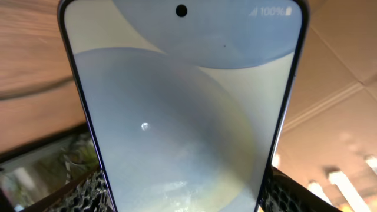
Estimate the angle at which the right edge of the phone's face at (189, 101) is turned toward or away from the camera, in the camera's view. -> 2° toward the camera.
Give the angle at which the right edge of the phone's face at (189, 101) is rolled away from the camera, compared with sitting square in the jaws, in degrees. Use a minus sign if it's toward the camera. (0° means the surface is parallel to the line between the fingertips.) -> -1
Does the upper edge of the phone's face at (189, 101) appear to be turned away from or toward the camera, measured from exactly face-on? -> Toward the camera.
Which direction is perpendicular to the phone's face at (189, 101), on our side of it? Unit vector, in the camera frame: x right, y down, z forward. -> (-0.03, 0.41, -0.91)
